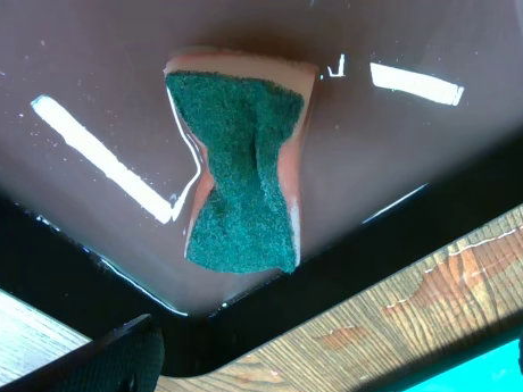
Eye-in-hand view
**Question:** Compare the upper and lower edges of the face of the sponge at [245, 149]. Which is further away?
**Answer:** the lower edge

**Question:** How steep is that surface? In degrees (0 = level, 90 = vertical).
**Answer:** 5°

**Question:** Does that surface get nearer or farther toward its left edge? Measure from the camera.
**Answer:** farther

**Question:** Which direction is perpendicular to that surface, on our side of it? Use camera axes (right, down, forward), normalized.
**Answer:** (-0.13, 0.50, -0.86)

